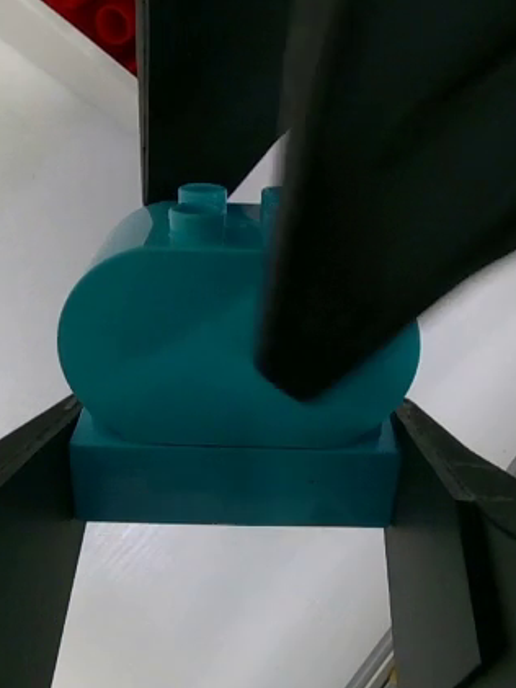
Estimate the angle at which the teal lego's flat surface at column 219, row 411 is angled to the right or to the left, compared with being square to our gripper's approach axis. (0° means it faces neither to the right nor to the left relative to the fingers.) To the right by 1°
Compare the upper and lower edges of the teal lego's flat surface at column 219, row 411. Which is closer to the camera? The upper edge
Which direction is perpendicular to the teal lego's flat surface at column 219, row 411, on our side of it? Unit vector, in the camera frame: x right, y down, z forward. [0.01, 0.46, -0.89]
